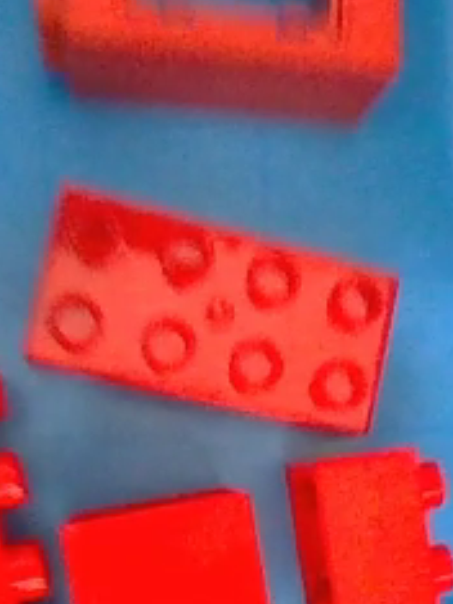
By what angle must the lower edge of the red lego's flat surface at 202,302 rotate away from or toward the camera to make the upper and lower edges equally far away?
Turn it away from the camera by 6°.

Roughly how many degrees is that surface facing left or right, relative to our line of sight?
Right by 4°.

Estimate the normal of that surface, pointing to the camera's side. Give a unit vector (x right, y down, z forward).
x=0.10, y=-0.11, z=-0.99

